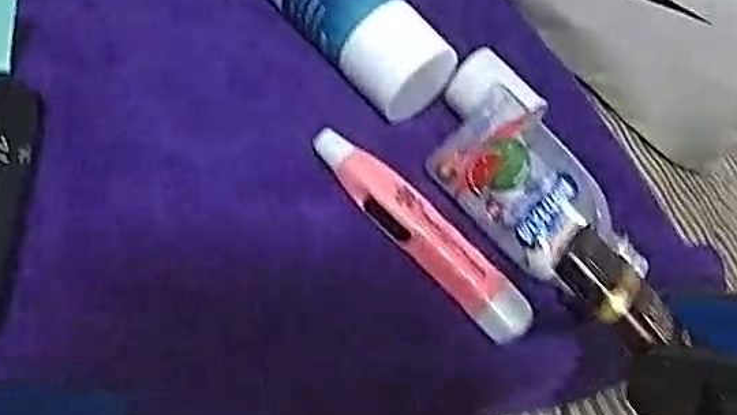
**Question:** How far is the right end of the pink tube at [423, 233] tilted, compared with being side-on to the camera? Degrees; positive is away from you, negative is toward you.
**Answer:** -3

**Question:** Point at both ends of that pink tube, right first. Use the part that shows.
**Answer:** [523, 335] and [319, 135]

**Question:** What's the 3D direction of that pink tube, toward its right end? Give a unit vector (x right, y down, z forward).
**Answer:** (0.73, 0.67, -0.12)

